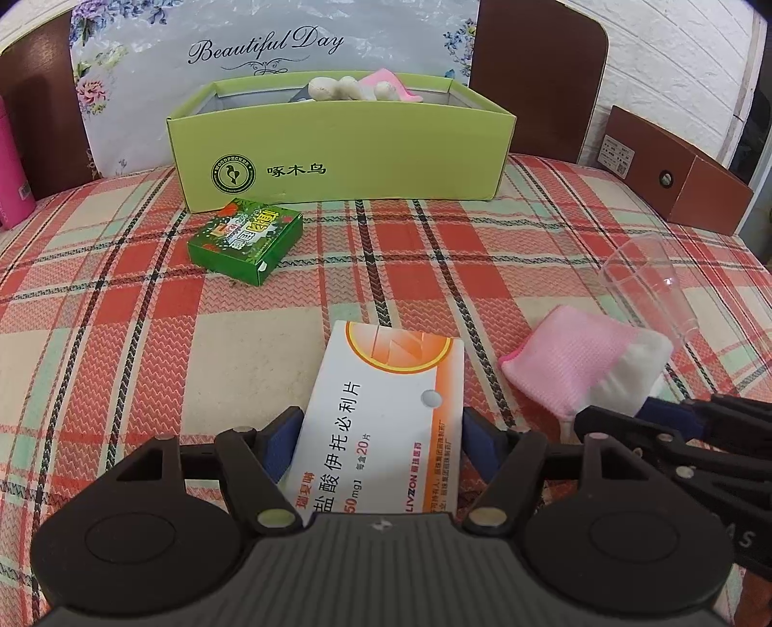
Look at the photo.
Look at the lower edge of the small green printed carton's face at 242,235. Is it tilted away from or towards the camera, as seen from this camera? towards the camera
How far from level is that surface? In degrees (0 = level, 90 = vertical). 2 degrees
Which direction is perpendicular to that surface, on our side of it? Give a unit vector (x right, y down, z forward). (0.10, -0.64, -0.76)
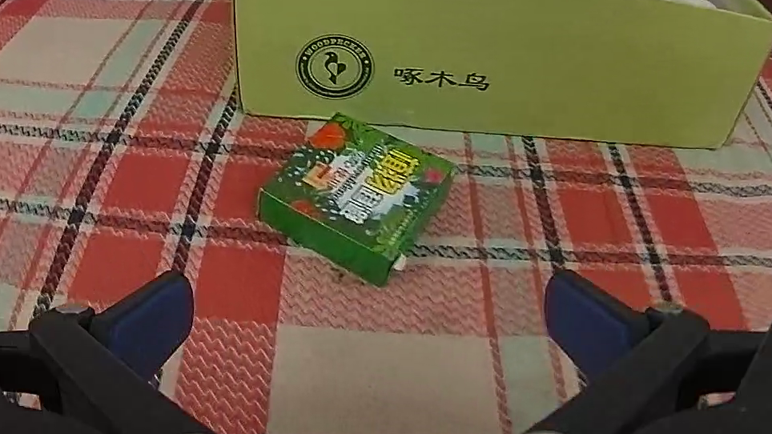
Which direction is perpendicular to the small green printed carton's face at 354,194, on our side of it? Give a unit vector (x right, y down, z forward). (0.11, -0.64, -0.76)
